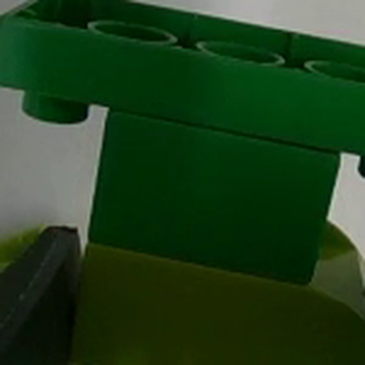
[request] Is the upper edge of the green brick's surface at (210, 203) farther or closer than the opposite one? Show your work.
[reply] Normal (right, down, forward): [-0.12, 0.33, -0.94]
Result: Closer.
